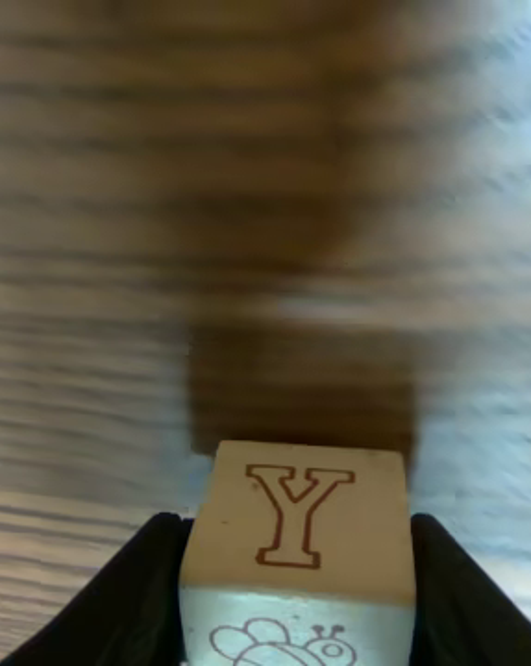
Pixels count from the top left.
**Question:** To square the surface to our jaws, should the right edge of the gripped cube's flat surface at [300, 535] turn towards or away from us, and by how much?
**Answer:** 0°.

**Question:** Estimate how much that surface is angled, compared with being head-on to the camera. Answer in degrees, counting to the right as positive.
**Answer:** 2

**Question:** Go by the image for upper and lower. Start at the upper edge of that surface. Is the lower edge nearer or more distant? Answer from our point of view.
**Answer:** Nearer.

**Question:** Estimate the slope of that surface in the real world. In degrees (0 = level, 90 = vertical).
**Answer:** 90°.

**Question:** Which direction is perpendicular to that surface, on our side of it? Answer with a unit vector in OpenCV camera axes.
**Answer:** [0.00, -0.88, -0.47]

